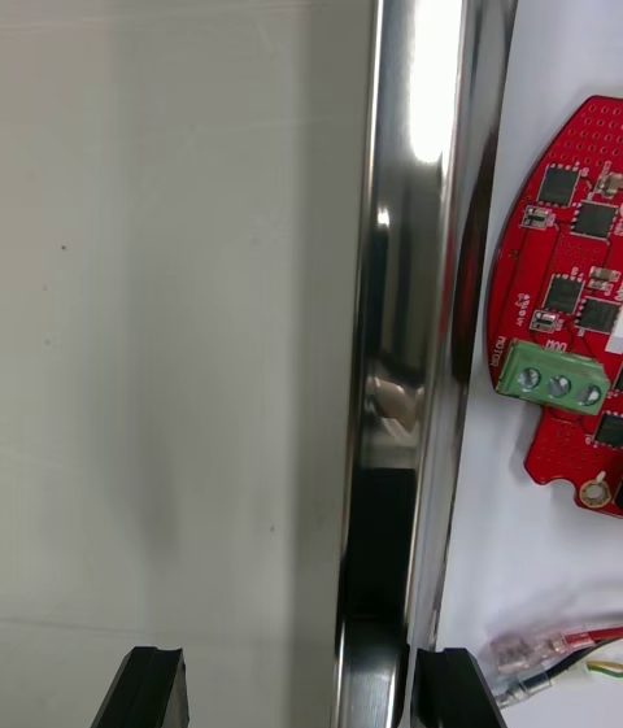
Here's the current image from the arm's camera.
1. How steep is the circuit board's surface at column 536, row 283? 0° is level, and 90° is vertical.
7°.
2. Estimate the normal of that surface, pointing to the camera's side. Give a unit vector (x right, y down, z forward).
(-0.19, 0.17, -0.97)
